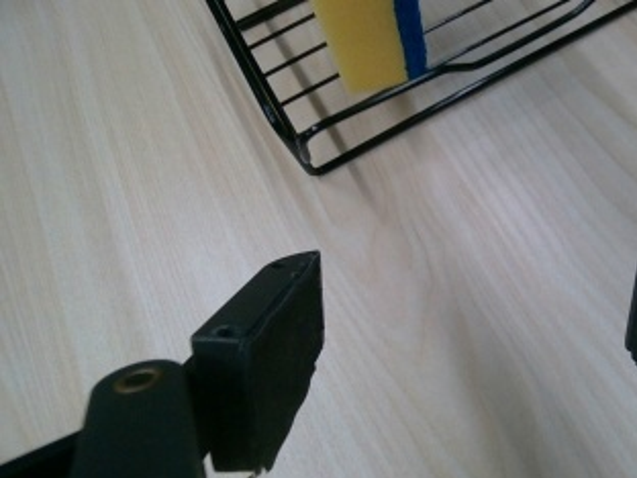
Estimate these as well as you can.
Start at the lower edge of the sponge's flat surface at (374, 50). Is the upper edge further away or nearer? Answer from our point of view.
nearer

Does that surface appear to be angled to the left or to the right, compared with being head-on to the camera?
right

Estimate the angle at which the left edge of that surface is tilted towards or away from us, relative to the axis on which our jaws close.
towards by 13°

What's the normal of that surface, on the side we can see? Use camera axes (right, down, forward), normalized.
(0.14, 0.93, -0.35)

